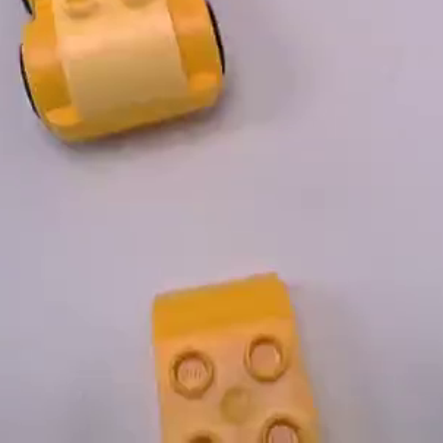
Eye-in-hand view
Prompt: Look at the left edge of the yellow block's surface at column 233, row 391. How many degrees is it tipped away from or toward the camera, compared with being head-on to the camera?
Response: 4° away

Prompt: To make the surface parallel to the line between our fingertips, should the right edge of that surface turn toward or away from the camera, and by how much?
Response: turn it 3° away from the camera

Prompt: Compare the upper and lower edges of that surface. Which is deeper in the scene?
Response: upper

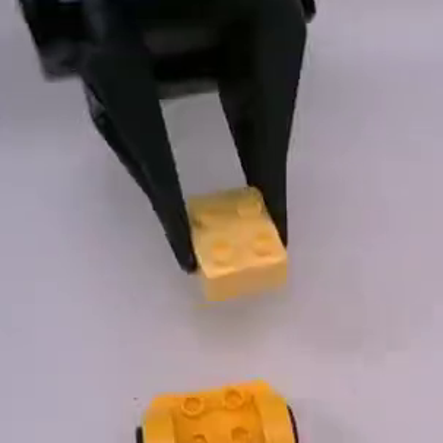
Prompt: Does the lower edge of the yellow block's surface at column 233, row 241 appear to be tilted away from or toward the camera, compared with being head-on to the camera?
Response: toward

